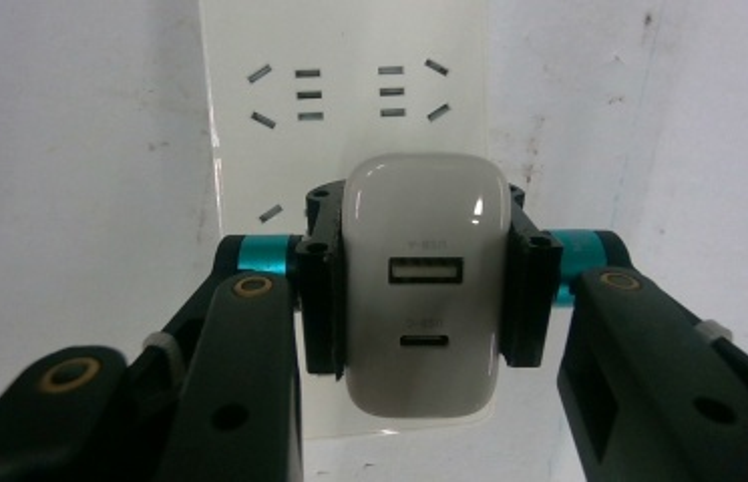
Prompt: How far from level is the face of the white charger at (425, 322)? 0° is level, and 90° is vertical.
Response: 9°

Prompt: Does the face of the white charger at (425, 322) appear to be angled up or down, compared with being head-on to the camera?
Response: down

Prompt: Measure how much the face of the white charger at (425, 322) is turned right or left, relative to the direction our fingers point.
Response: 1° left

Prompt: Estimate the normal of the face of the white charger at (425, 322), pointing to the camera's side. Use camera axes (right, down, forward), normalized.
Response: (-0.01, 0.23, -0.97)

